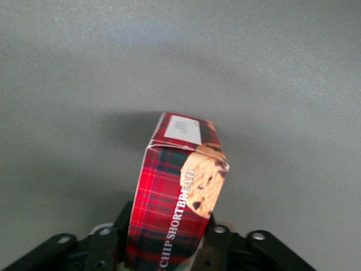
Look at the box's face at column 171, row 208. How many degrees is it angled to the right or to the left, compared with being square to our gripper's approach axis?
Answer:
3 degrees right
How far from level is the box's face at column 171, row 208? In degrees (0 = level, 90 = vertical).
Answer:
4 degrees
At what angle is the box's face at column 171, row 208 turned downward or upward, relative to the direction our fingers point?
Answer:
4 degrees down
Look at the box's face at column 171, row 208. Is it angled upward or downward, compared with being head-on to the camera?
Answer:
down
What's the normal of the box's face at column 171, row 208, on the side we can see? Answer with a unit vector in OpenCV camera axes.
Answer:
(0.04, 0.21, -0.98)
